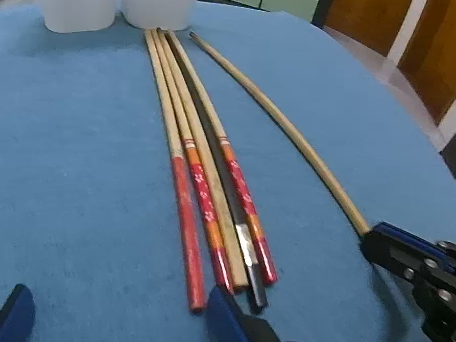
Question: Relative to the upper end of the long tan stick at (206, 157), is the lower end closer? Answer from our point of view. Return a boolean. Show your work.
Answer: Ends: lower (242, 287); upper (158, 32)
Axis, upper to lower (right, down, forward): (0.27, 0.76, -0.58)
Result: True

